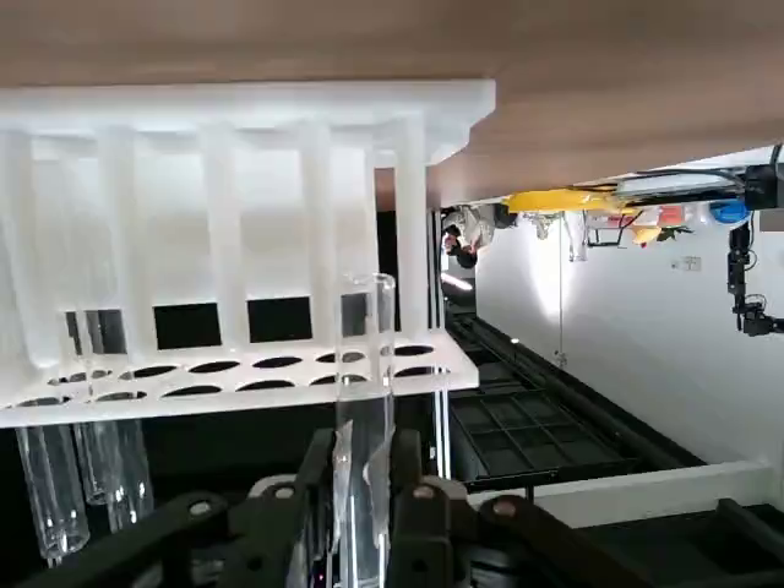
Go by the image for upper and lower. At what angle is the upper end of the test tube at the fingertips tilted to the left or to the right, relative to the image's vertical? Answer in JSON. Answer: {"direction": "right", "degrees": 2}
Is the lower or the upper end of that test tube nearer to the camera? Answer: upper
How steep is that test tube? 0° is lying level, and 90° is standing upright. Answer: 83°
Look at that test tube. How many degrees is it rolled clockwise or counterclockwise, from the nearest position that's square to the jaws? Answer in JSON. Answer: {"direction": "CW", "degrees": 2}
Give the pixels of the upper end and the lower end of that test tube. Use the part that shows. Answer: (369,274) and (359,587)
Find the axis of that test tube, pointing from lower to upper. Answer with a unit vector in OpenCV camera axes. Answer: [0.04, -1.00, -0.08]
